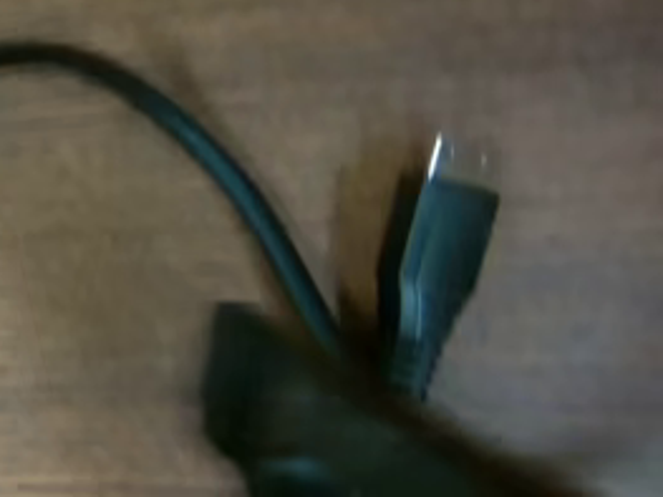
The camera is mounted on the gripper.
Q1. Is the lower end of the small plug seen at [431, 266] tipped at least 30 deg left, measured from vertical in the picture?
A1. no

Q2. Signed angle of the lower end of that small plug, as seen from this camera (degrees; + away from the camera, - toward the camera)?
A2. -2

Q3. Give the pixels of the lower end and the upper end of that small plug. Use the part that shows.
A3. [393, 389] and [468, 143]

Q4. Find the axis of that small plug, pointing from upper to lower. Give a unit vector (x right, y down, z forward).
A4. [-0.31, 0.95, -0.02]

